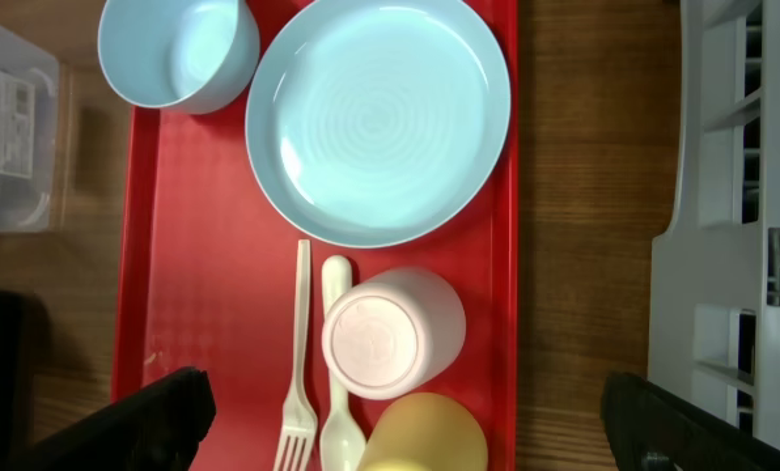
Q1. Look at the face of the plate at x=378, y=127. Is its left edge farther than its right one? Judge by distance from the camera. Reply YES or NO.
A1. YES

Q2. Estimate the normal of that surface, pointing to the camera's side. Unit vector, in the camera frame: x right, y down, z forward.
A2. (-0.26, -0.07, -0.96)

